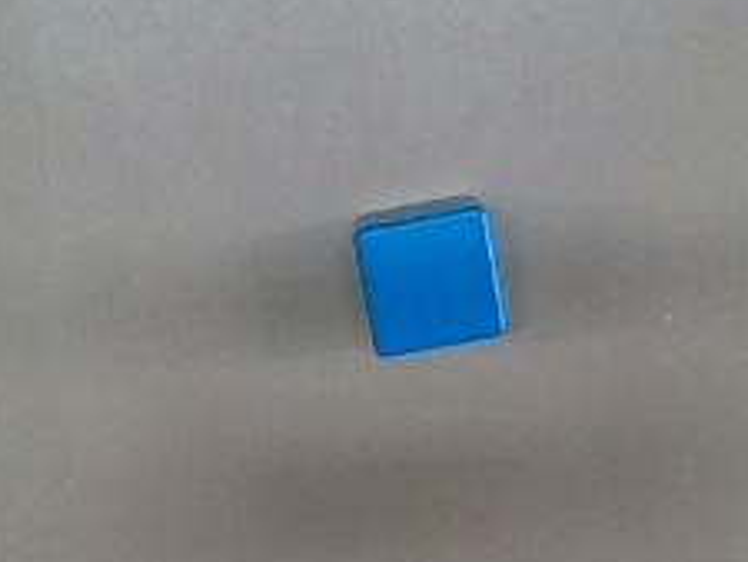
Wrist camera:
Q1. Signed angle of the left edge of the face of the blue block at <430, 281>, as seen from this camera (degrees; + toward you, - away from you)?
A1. 2

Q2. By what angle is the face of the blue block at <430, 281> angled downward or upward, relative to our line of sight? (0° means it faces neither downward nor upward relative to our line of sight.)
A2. Down by 9 degrees

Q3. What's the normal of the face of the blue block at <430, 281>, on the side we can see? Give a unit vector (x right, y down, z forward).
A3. [-0.01, 0.16, -0.99]

